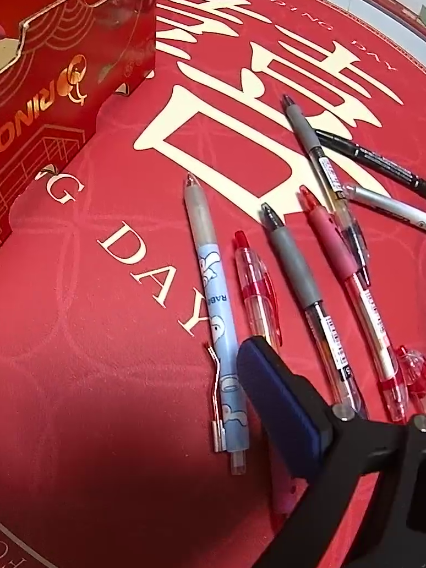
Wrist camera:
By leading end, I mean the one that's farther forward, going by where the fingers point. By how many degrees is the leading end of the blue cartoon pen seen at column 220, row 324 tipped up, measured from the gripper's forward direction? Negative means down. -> 46
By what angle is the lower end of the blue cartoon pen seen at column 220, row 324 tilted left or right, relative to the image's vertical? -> right by 9 deg
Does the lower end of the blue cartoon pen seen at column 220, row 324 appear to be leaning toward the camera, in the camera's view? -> yes
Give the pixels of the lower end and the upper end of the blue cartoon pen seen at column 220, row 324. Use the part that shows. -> column 236, row 474 and column 189, row 175
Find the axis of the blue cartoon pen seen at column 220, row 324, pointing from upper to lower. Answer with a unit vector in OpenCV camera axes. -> (0.18, 0.93, -0.32)
